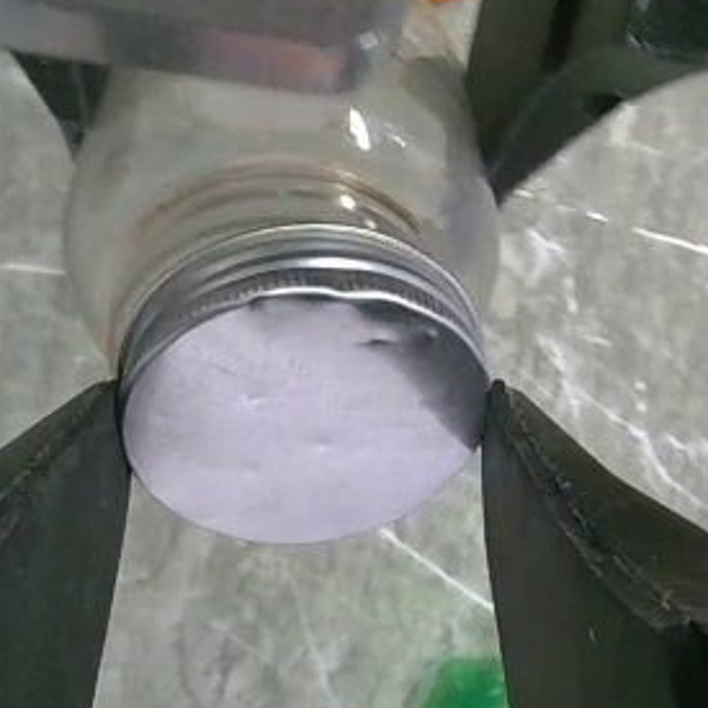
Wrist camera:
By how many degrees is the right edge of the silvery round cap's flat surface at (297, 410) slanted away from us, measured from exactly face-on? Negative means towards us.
7
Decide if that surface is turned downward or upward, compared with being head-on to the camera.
downward
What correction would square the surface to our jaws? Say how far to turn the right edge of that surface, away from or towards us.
turn it towards us by 8°
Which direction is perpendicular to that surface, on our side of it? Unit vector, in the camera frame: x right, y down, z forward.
(0.13, 0.63, -0.76)
